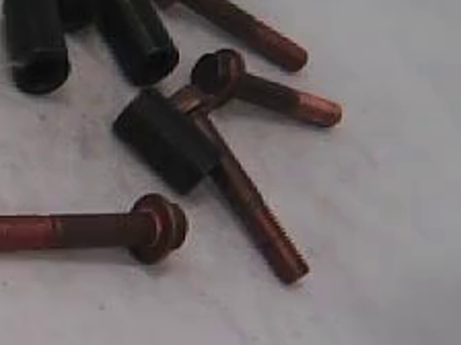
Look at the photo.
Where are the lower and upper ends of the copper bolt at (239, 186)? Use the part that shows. (294, 284) and (184, 87)
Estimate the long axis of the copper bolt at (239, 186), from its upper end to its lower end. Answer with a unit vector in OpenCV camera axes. (0.48, 0.85, -0.20)
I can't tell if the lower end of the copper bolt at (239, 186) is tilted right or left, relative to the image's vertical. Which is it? right
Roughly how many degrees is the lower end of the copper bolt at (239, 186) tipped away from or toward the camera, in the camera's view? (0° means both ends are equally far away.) 11 degrees toward the camera
